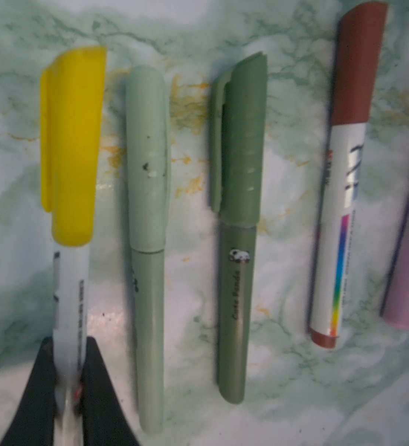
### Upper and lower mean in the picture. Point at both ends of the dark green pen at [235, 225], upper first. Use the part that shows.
[237, 58] and [233, 403]

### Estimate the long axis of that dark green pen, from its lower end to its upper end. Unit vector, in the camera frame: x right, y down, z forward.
x=0.00, y=-0.96, z=-0.29

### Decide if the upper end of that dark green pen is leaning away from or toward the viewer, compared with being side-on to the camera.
toward

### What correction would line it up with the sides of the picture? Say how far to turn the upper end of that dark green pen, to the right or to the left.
turn it 1 degree left

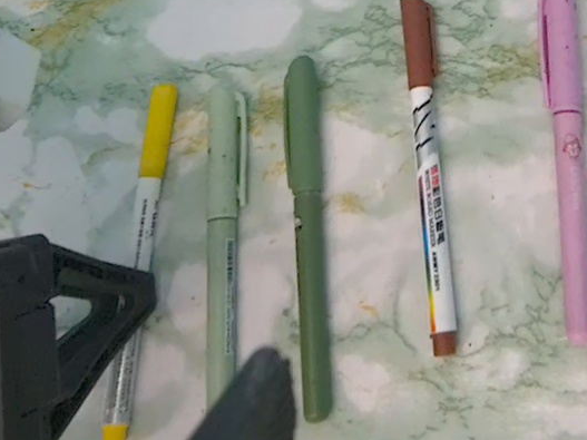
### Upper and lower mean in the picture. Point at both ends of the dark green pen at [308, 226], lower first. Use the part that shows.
[319, 421] and [299, 56]

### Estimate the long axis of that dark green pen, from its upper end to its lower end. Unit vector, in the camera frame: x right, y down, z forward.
x=0.08, y=0.98, z=-0.17

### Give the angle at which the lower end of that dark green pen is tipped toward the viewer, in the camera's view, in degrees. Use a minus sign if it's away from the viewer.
9

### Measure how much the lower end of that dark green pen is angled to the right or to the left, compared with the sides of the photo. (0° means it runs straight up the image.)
3 degrees right

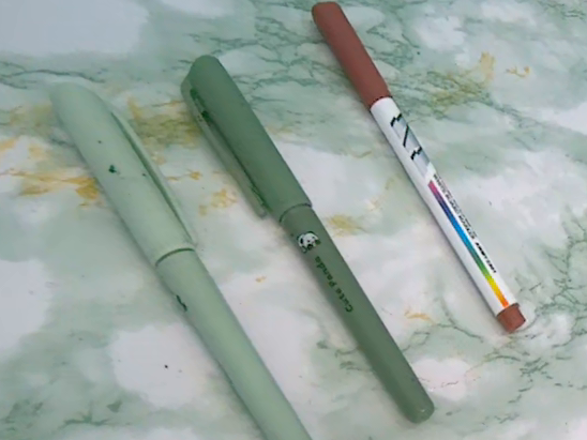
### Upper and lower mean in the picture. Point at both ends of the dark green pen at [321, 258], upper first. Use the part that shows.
[190, 61] and [428, 417]

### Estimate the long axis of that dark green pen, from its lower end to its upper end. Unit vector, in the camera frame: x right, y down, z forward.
x=-0.49, y=-0.79, z=0.38

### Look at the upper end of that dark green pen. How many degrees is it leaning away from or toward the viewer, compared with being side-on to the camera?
20 degrees away

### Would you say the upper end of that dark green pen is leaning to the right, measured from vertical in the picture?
no

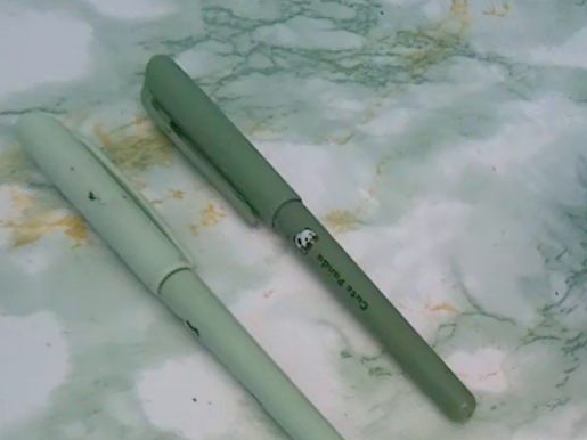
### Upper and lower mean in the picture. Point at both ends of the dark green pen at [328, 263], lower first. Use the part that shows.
[473, 412] and [143, 69]

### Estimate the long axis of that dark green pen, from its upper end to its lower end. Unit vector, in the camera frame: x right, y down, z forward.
x=0.63, y=0.61, z=-0.48

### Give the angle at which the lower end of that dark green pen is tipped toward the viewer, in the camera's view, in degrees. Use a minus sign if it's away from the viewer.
27

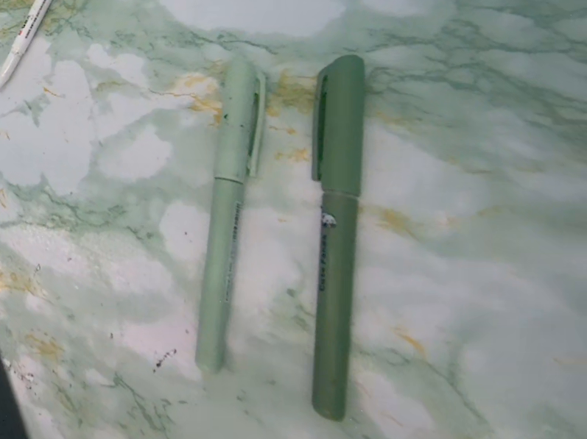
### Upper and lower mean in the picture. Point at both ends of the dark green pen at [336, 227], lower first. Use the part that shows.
[329, 419] and [342, 55]

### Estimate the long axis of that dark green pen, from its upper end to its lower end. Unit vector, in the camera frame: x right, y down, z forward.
x=-0.13, y=0.99, z=-0.11

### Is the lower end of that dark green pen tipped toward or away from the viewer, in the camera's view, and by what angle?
7 degrees toward

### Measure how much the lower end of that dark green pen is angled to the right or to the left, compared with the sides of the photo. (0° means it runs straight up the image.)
2 degrees left

